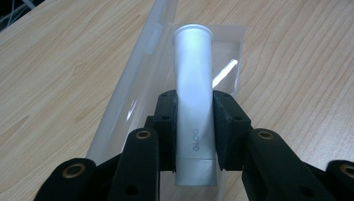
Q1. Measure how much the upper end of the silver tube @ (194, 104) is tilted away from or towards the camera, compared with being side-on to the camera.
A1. 21 deg away.

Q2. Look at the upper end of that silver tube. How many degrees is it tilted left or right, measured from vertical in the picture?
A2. 1 deg left.

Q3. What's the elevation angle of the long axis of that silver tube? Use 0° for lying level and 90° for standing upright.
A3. 9 deg.

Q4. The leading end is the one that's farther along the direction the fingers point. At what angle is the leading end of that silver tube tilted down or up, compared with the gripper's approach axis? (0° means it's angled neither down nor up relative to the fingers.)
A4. 54 deg up.

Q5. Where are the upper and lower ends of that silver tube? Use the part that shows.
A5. (193, 24) and (196, 185)

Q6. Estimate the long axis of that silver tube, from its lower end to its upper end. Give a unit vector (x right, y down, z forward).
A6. (0.01, -0.95, 0.32)

